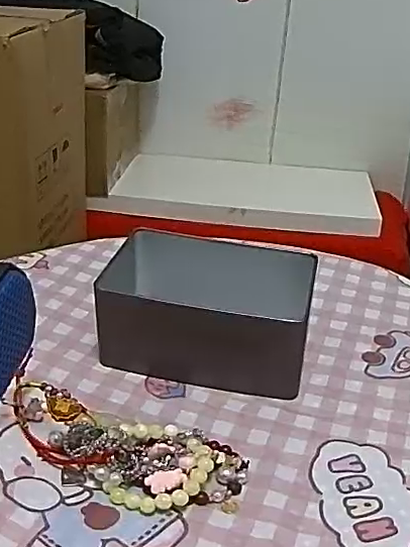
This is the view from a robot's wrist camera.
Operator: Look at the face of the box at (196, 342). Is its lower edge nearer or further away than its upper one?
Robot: Further away
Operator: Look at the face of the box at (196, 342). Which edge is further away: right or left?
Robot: Left
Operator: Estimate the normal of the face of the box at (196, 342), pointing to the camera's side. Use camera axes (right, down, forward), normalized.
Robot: x=-0.23, y=0.48, z=-0.85
